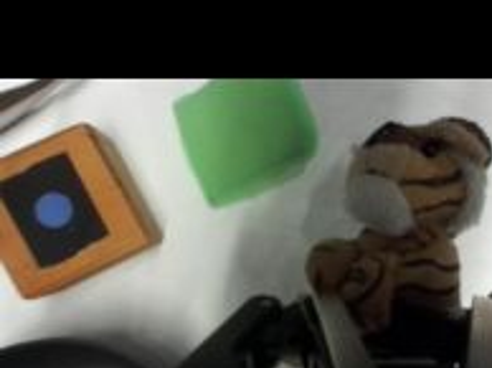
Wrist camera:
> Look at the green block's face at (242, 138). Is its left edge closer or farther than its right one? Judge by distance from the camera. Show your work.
Normal (right, down, forward): x=-0.46, y=0.06, z=-0.89
Result: Farther
